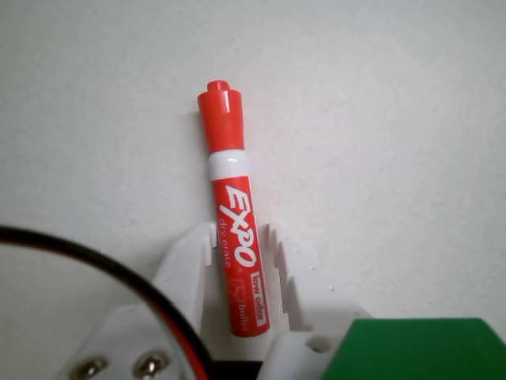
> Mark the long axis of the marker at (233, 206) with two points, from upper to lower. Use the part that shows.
(213, 81) and (254, 336)
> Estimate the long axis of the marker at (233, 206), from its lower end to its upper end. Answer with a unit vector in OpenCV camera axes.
(-0.16, -0.99, -0.02)
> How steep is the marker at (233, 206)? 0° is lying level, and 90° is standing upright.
0°
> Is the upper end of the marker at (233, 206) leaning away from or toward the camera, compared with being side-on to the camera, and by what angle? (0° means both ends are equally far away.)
toward the camera by 5°
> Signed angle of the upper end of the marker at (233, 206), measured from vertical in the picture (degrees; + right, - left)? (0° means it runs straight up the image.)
-9
